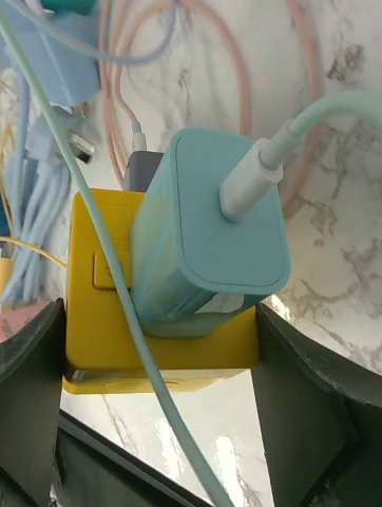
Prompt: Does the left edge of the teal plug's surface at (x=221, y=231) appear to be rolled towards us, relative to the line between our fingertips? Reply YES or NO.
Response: YES

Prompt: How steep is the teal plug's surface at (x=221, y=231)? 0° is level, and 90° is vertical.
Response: 75°

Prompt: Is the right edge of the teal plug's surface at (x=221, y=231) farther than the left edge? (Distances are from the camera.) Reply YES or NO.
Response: YES

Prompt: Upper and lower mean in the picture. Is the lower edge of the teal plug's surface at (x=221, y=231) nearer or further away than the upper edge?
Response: nearer

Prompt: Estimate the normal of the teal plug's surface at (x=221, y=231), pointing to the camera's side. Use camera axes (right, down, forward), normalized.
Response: x=0.31, y=-0.36, z=-0.88

